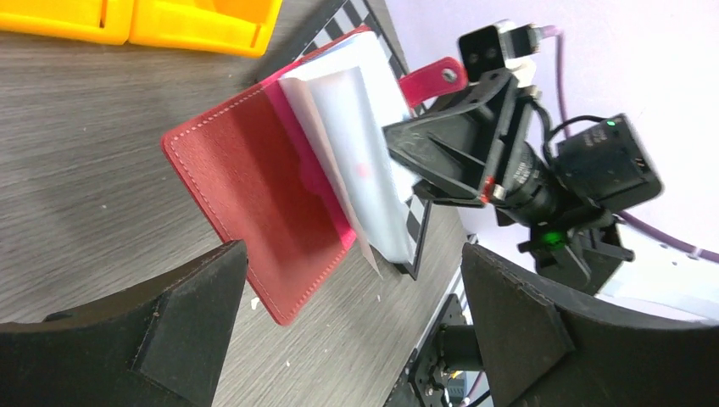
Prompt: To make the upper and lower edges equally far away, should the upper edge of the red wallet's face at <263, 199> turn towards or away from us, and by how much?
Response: 0°.

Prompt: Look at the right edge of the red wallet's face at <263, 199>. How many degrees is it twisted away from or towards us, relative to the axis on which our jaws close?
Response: 50° away.

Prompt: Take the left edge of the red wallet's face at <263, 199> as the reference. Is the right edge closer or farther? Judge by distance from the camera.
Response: Farther.

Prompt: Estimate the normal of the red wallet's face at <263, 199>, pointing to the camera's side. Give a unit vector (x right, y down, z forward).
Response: x=0.77, y=0.01, z=-0.64

